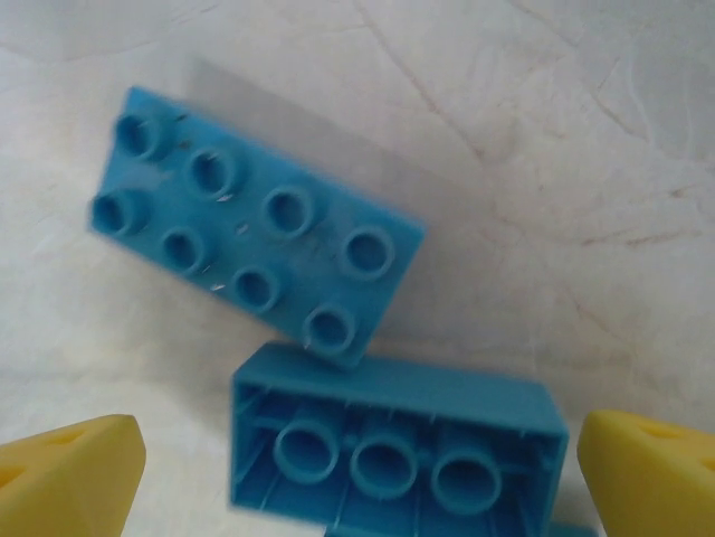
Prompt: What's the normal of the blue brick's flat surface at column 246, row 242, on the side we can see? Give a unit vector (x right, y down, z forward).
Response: (-0.16, 0.18, -0.97)

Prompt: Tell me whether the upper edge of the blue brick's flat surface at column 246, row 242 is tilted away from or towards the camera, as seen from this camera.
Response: Towards the camera.

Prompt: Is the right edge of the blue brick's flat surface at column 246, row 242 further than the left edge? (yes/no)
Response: No.

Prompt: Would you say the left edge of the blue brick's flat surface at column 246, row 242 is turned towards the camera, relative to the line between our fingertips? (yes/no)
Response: No.

